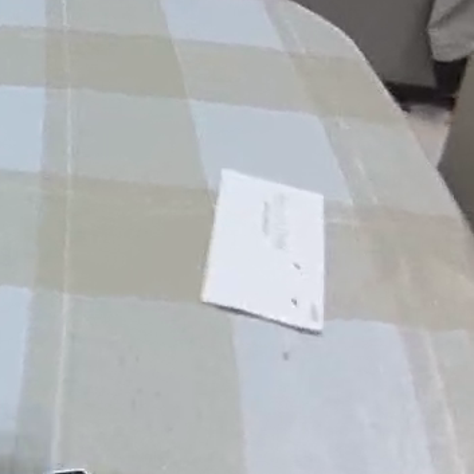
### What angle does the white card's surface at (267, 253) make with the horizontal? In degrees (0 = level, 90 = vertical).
1°

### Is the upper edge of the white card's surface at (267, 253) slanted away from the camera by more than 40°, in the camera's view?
Yes

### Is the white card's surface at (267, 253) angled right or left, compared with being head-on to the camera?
Right

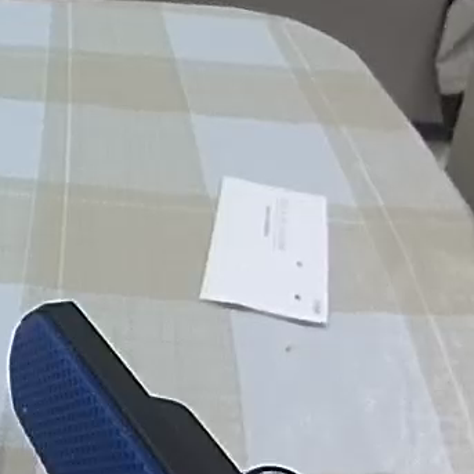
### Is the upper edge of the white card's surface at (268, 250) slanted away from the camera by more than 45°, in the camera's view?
Yes

